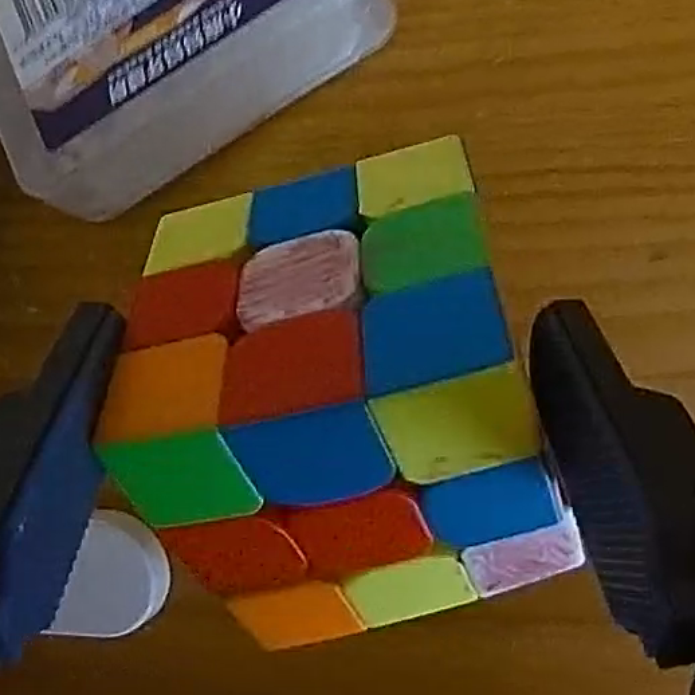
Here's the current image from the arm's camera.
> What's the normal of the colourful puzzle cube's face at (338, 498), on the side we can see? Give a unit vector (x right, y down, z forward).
(0.00, 0.60, -0.80)
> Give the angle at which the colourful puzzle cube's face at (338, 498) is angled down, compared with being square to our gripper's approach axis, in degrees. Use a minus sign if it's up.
5
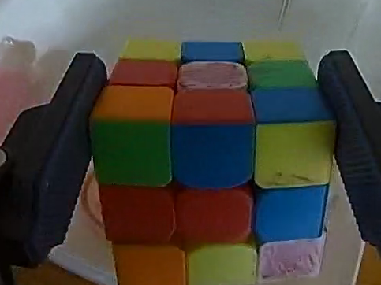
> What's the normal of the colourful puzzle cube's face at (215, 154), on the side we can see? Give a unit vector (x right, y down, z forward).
(-0.03, 0.48, -0.88)
